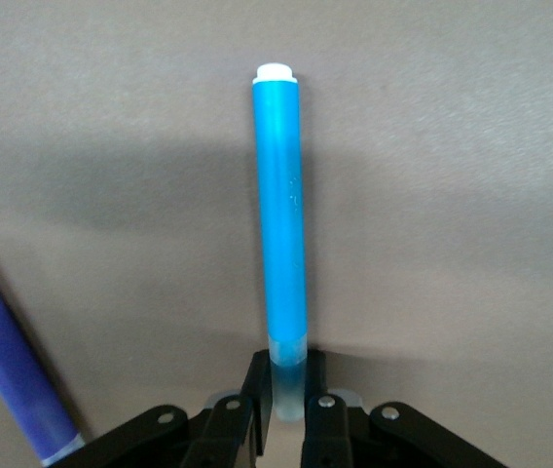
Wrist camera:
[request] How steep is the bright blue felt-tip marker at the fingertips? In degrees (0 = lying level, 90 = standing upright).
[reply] 2 degrees
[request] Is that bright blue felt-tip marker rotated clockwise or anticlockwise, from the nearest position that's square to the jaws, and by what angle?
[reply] Anticlockwise by 2 degrees
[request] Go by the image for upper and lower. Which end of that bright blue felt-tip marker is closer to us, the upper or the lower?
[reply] Upper
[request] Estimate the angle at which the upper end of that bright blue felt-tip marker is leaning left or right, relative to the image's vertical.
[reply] Left by 4 degrees
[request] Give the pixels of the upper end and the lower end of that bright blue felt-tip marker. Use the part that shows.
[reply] (272, 63) and (294, 421)
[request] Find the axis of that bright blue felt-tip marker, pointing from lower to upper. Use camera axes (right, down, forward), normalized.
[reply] x=-0.06, y=-0.97, z=-0.23
